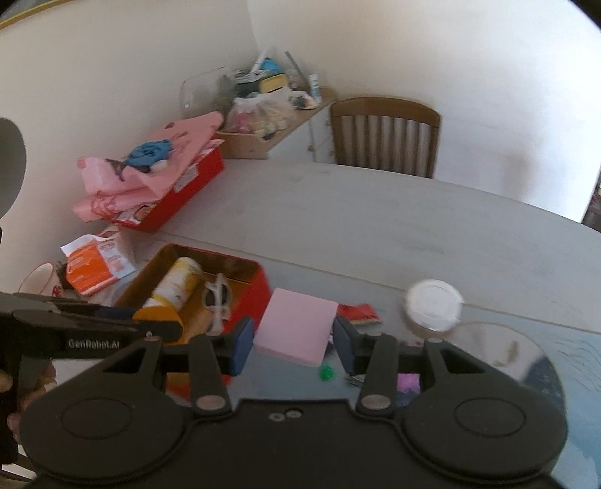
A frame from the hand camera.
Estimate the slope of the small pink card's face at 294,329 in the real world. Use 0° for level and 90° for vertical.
9 deg.
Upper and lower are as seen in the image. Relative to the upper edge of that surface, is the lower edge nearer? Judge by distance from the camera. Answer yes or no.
Yes.
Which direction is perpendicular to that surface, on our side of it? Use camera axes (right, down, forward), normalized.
x=-0.08, y=-0.64, z=-0.76
